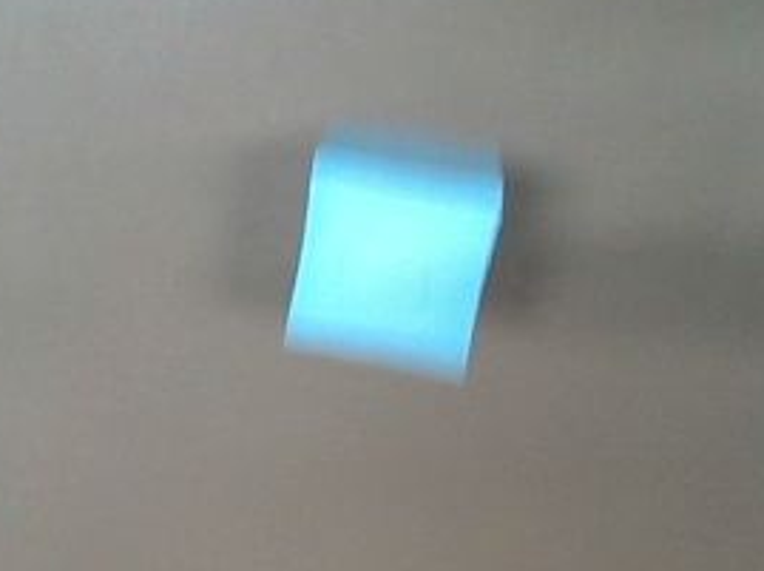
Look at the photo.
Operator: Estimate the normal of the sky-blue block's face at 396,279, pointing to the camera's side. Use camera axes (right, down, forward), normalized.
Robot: x=-0.05, y=0.25, z=-0.97
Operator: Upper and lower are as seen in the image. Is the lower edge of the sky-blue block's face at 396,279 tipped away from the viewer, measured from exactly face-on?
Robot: yes
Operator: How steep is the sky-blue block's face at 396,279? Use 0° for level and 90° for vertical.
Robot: 2°
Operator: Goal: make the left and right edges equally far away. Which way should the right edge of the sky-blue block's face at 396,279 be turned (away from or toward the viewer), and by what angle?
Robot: turn it away from the viewer by 2°
